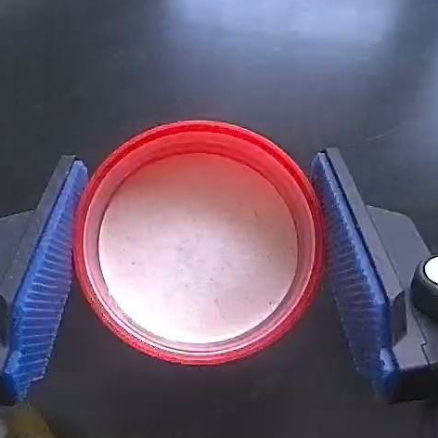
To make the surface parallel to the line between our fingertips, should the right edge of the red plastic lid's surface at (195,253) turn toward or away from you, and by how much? turn it toward me by 4°
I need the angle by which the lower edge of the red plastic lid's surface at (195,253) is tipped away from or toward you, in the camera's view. toward me by 5°
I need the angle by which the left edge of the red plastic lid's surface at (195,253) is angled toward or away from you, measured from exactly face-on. toward me by 5°
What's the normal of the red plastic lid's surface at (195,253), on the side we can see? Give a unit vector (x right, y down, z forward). [0.12, -0.15, -0.98]
